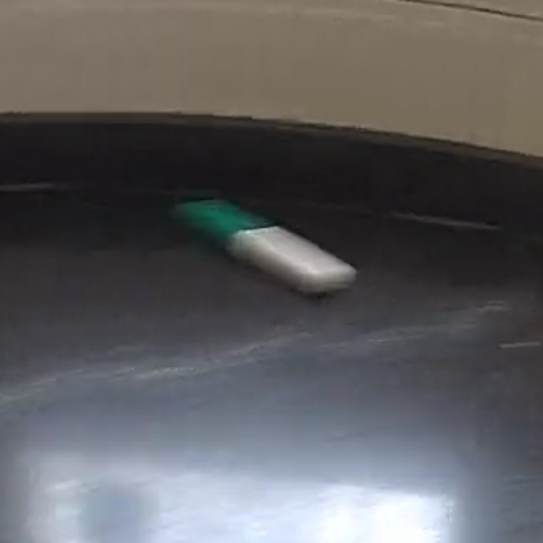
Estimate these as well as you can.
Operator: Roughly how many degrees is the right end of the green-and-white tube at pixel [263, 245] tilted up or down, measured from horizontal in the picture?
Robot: 26° down
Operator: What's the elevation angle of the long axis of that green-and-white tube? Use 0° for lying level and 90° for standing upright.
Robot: 2°
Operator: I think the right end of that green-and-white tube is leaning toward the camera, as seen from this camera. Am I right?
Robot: yep
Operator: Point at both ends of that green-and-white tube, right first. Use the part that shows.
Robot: [349, 289] and [175, 204]
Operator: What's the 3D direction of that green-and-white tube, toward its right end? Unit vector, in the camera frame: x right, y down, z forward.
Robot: (0.67, 0.36, -0.65)
